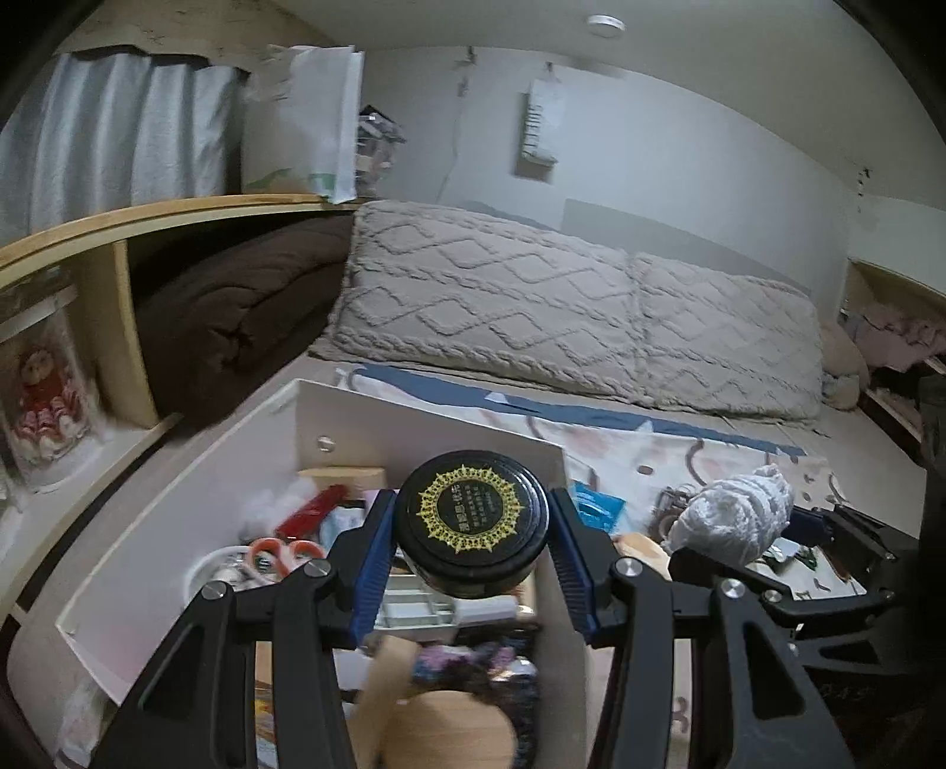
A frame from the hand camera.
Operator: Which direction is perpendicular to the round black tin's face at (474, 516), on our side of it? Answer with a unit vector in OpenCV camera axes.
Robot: x=0.00, y=-0.75, z=-0.66
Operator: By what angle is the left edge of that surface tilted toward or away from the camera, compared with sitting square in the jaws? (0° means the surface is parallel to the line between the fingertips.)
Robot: 1 degree away.
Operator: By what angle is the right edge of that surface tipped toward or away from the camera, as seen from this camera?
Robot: 0 degrees.
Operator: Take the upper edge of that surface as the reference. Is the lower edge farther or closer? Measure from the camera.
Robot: Closer.
